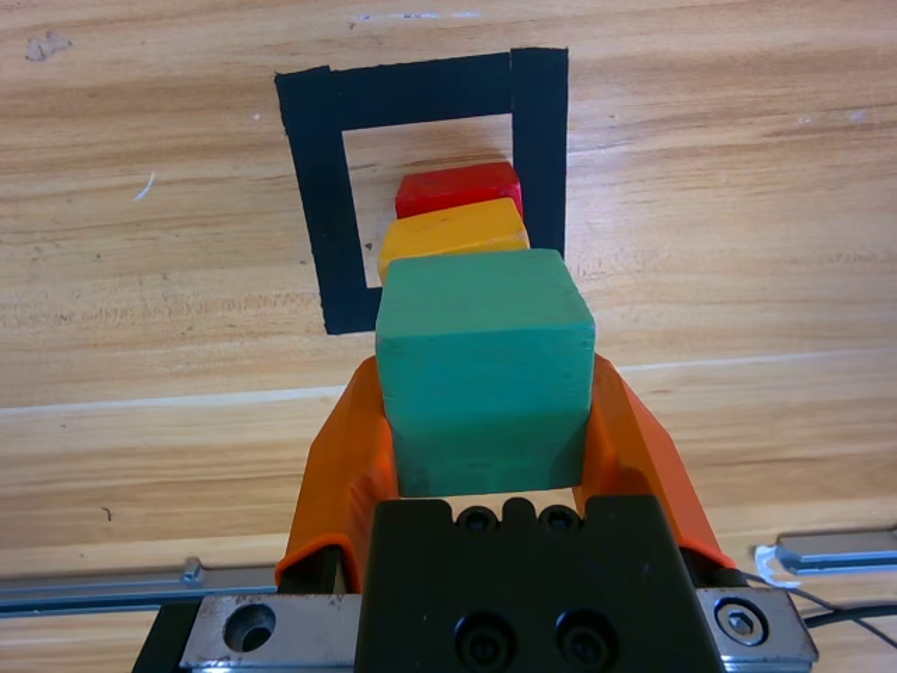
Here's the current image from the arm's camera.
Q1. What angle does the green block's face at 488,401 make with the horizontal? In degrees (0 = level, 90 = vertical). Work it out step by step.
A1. Normal (right, down, forward): (-0.01, 0.55, -0.84)
Up: (0.00, 0.46, -0.89)
Result: 6 deg.

